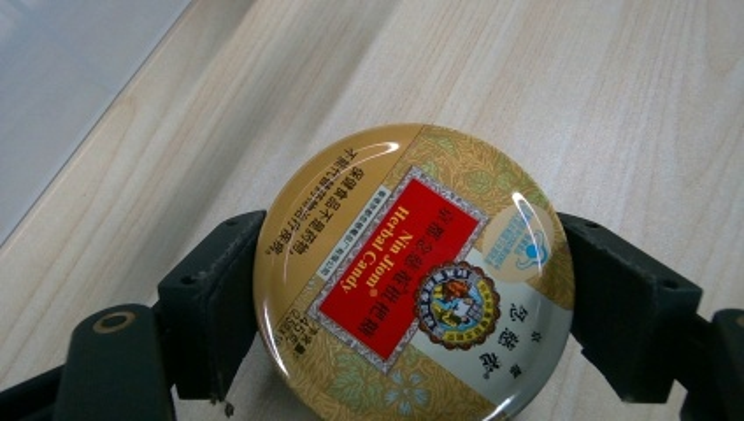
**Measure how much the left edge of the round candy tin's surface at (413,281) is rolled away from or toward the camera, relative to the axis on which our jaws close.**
Toward by 1 degree

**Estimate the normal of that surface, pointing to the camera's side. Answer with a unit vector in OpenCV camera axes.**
x=0.01, y=-0.23, z=-0.97

